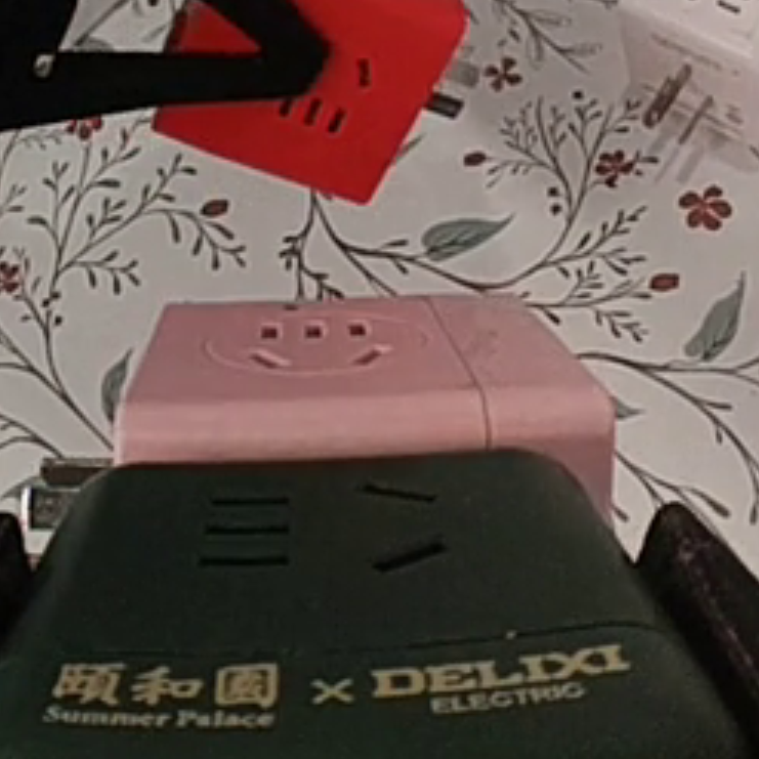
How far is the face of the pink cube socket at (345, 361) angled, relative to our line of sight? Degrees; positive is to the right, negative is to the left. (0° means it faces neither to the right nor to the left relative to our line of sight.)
-3

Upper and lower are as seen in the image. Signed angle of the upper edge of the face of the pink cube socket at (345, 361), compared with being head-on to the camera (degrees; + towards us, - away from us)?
-68

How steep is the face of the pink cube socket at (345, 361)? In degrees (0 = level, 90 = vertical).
51 degrees

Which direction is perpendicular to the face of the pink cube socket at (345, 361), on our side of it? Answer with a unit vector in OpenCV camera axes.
[-0.01, -0.92, -0.39]

